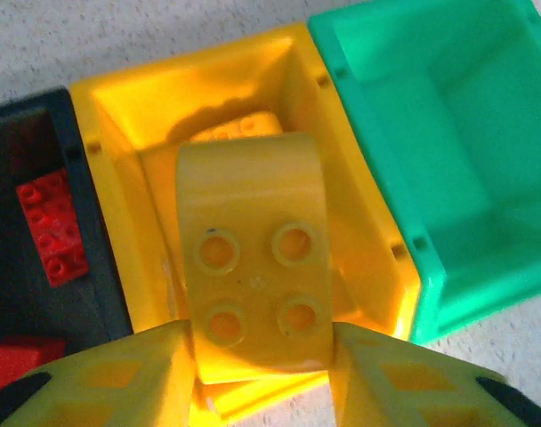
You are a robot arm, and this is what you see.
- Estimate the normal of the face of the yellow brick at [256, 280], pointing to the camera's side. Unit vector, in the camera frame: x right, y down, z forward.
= (0.06, 0.15, -0.99)
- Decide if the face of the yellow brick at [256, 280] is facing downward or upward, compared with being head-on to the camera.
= downward
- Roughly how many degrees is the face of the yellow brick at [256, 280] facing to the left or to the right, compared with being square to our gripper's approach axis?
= to the right by 2 deg
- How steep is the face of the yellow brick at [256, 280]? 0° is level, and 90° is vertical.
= 21 deg
